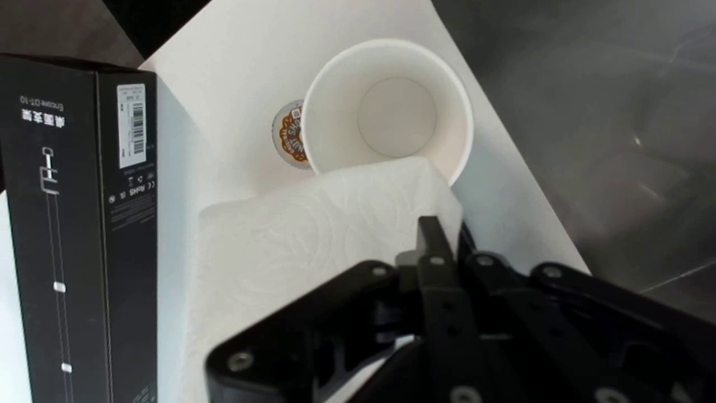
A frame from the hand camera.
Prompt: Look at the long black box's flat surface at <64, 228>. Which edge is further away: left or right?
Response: left

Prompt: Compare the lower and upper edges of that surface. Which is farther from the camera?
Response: lower

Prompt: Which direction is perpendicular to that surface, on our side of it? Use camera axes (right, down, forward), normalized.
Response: x=-0.18, y=0.30, z=-0.94

